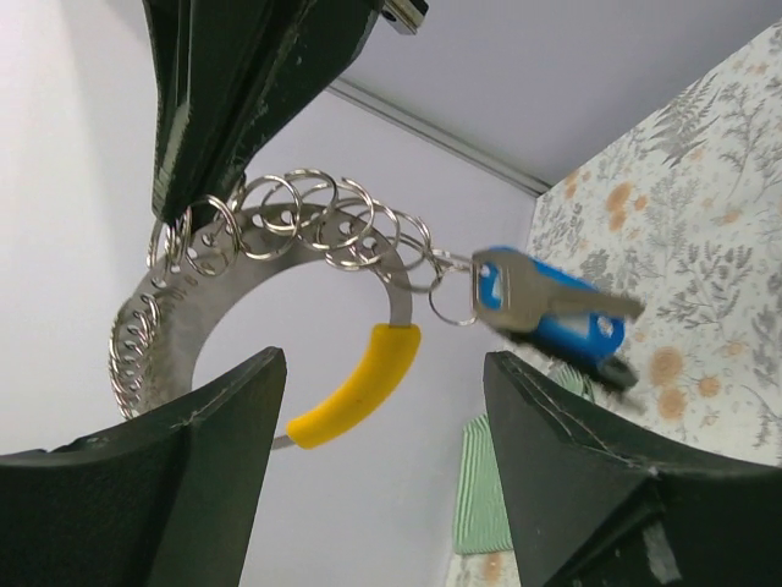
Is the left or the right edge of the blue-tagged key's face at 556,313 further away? right
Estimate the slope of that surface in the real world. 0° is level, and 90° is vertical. 84°
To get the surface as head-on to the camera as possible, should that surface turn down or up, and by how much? turn it down by 12°
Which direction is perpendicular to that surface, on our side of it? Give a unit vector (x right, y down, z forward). x=0.18, y=-0.22, z=-0.96
